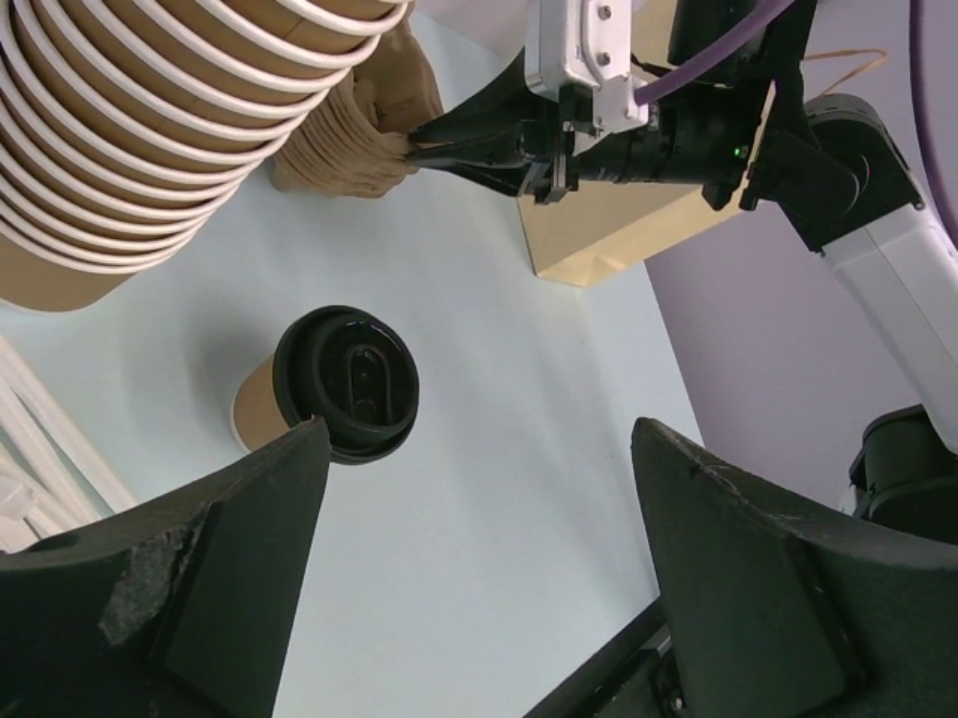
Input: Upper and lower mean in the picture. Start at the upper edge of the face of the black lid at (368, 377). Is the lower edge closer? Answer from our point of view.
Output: Yep
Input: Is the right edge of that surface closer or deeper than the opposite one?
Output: Deeper
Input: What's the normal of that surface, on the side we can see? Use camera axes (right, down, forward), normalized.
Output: (0.69, -0.33, -0.64)
